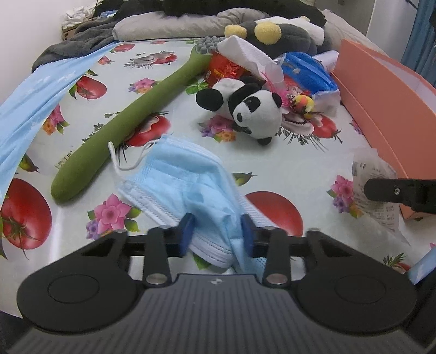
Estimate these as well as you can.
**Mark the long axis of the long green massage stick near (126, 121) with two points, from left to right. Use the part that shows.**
(53, 199) and (212, 57)

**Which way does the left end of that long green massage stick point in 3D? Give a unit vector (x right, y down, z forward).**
x=-0.39, y=0.72, z=-0.58

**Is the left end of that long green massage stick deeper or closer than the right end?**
closer

